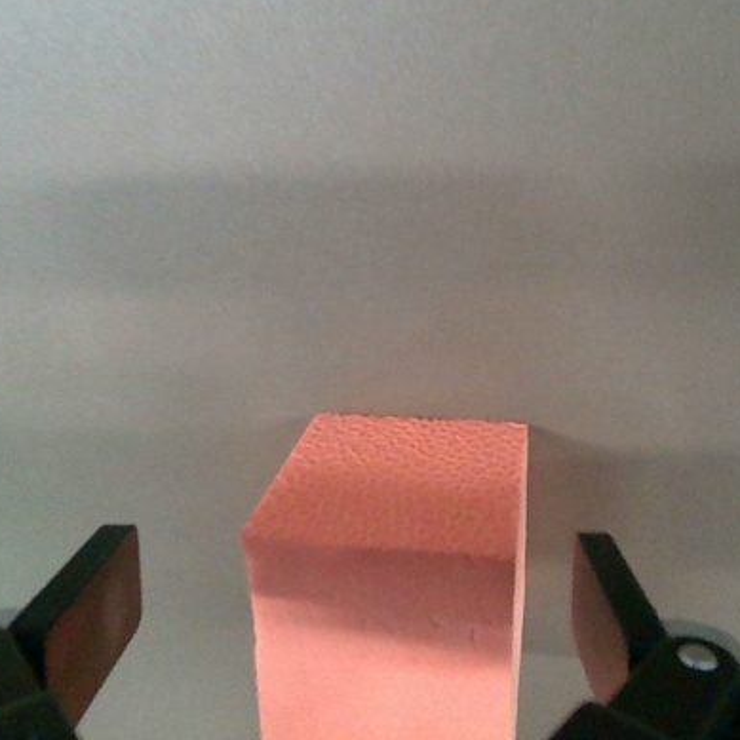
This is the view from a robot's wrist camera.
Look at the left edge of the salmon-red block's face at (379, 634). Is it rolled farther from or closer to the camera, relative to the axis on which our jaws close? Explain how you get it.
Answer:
Normal (right, down, forward): (-0.24, 0.39, -0.89)
Line between the fingertips: (1.00, -0.02, -0.05)
Result: farther from the camera
